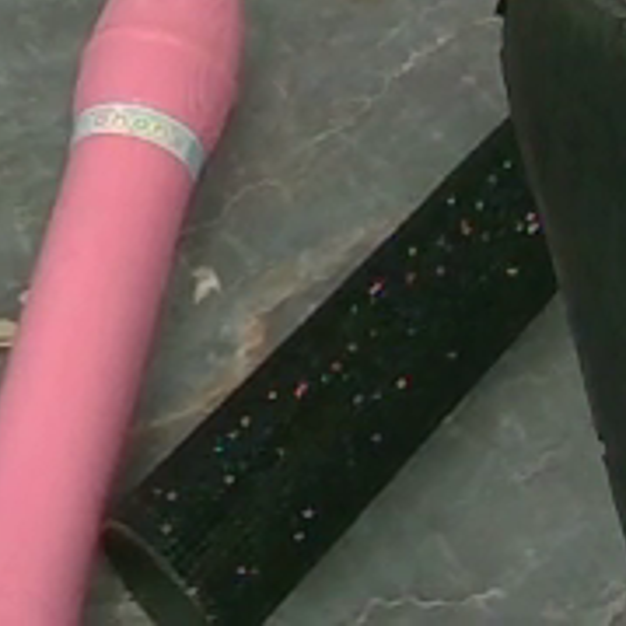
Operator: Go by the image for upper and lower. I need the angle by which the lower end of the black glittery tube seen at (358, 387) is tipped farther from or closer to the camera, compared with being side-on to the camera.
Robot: 27° closer to the camera.
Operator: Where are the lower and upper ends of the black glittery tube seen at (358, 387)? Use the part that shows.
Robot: (146, 615) and (558, 169)
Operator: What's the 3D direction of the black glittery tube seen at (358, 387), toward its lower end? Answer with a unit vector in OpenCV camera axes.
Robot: (-0.64, 0.63, -0.44)
